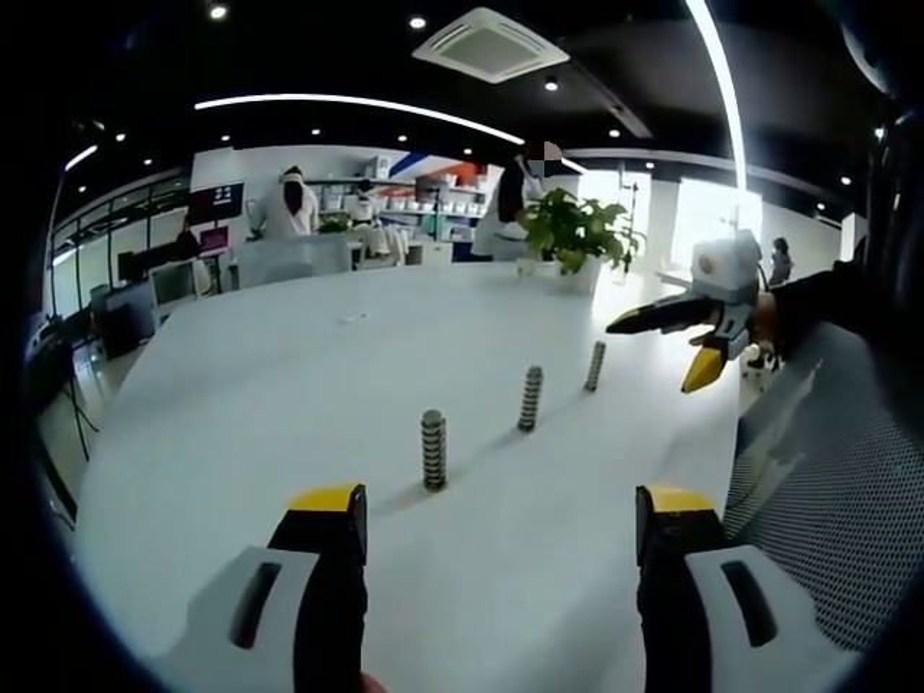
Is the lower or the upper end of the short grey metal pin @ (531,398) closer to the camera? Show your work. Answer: Ends: upper (536,365); lower (525,431)
Axis, lower to upper (right, down, forward): (0.02, -0.90, -0.43)
Result: Upper
